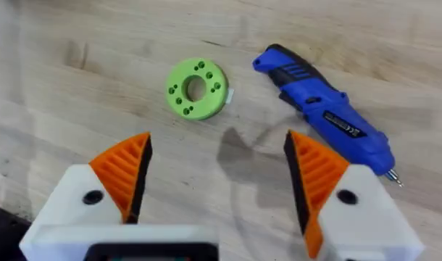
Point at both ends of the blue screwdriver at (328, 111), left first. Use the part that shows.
(265, 48) and (402, 185)
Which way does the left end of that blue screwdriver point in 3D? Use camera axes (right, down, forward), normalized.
[-0.66, -0.74, 0.15]
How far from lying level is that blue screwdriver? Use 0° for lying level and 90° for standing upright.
0°
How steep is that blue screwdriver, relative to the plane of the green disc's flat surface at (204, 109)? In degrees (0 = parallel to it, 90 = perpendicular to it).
1°
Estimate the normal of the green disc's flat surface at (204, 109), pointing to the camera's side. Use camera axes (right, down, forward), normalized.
[-0.24, 0.00, -0.97]
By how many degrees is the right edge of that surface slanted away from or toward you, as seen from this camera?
toward me by 17°
